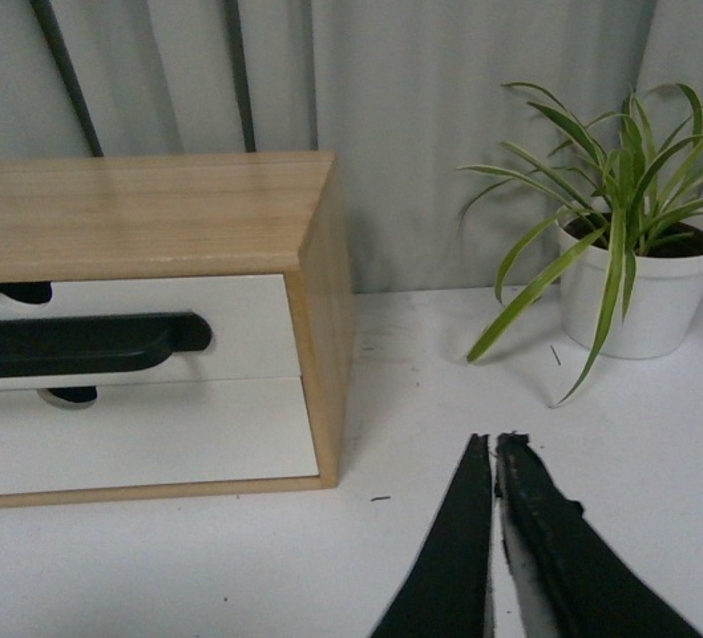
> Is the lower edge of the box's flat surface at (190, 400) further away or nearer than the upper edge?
further away
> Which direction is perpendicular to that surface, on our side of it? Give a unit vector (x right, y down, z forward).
[-0.07, 0.54, -0.84]
